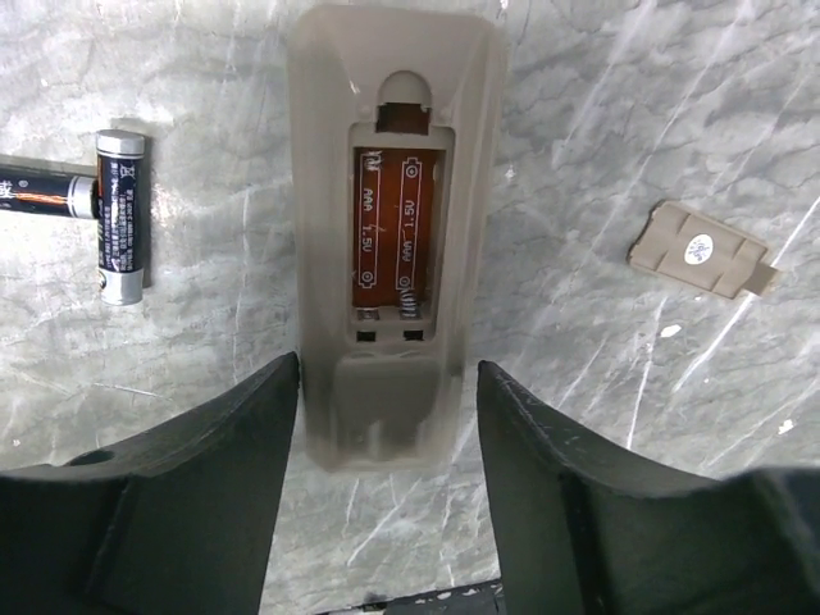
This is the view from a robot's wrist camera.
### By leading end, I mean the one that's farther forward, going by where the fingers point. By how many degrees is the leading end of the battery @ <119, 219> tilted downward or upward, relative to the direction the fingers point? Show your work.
Ends: upper <118, 129>; lower <121, 305>
Axis, lower to upper (right, down, forward): x=0.22, y=-0.88, z=-0.41
Fingers: x=0.01, y=-0.77, z=0.64
Result: 65° upward

